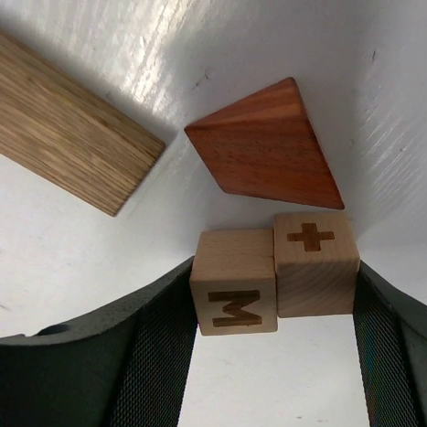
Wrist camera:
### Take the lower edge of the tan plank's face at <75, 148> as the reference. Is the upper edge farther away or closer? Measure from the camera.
Closer

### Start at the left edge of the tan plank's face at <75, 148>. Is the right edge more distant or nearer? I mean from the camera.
Nearer

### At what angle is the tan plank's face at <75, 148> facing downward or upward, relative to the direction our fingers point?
Up by 17°

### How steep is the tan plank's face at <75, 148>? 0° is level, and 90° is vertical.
1°

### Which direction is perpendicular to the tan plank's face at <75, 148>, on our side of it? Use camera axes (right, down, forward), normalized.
[-0.11, 0.53, -0.84]

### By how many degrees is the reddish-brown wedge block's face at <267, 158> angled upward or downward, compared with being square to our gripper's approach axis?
Down by 4°

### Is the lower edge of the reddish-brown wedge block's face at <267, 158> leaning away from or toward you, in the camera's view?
Away

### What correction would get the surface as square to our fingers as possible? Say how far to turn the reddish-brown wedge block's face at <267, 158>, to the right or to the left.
Turn it right by 36°

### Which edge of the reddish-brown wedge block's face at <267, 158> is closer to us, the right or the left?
Right

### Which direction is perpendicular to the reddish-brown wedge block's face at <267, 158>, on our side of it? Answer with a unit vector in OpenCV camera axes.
[-0.68, 0.65, -0.34]

